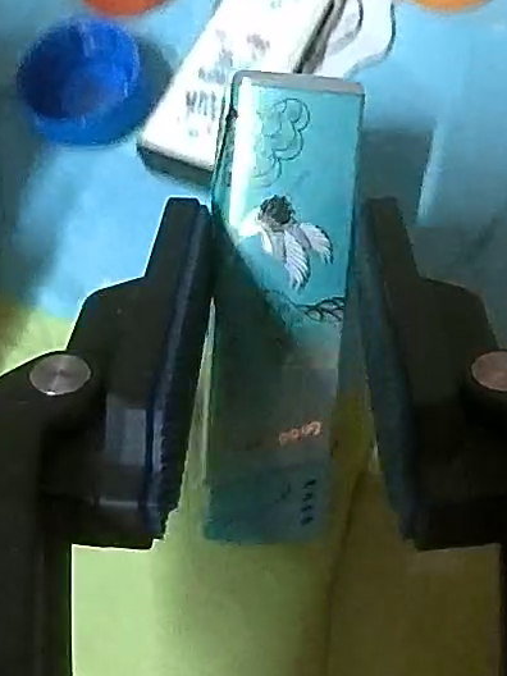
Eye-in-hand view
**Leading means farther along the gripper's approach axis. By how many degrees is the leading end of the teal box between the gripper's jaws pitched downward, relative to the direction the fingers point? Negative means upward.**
-55

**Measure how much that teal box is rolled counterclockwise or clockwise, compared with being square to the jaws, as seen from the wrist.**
4 deg CW

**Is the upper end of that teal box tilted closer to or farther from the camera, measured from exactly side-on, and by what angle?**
1 deg closer

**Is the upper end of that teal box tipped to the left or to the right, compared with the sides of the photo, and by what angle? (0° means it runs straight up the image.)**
4 deg right

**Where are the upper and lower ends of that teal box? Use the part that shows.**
(294, 74) and (262, 544)

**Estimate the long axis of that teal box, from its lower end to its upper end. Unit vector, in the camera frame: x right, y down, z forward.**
[0.07, -1.00, -0.05]

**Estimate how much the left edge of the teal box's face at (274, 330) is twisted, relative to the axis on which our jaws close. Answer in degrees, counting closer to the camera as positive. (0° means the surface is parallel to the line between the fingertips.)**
7

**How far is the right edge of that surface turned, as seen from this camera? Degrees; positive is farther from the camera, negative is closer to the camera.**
7

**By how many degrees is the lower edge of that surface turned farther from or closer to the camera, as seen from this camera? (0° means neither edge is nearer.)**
3 deg farther

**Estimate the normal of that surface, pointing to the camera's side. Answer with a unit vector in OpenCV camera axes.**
[0.09, 0.06, -0.99]

